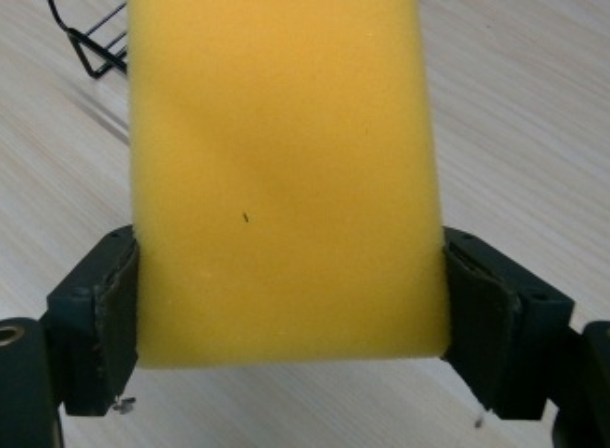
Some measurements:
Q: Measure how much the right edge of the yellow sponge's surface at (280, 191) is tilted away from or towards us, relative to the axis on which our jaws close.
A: towards by 1 deg
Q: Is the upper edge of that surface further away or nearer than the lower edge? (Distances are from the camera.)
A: further away
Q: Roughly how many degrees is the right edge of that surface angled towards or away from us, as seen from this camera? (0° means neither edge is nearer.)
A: away by 4 deg
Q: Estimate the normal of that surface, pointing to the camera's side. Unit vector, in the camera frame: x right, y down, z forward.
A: [0.13, -0.07, -0.99]
